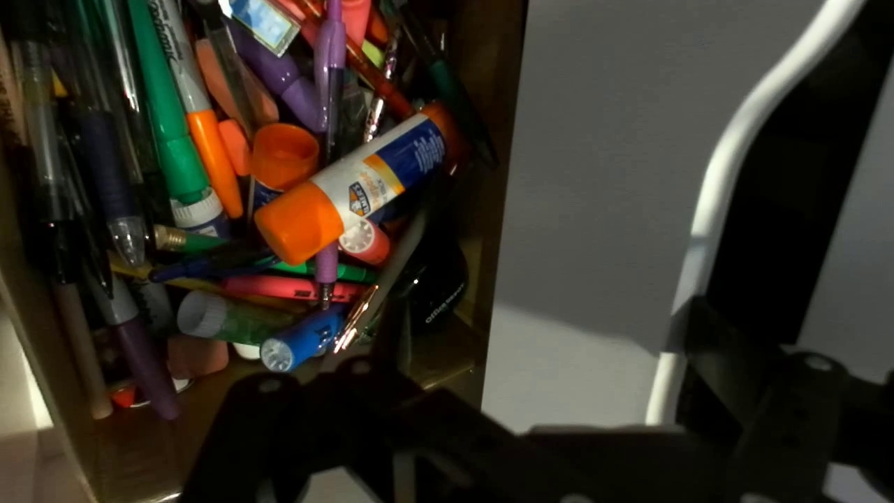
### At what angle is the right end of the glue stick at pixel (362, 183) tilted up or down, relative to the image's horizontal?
Up by 33 degrees

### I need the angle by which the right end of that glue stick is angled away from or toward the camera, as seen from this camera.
Away by 21 degrees

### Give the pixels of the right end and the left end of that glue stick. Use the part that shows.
(454, 122) and (268, 244)

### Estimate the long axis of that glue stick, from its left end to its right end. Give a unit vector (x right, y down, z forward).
(0.72, -0.57, 0.40)

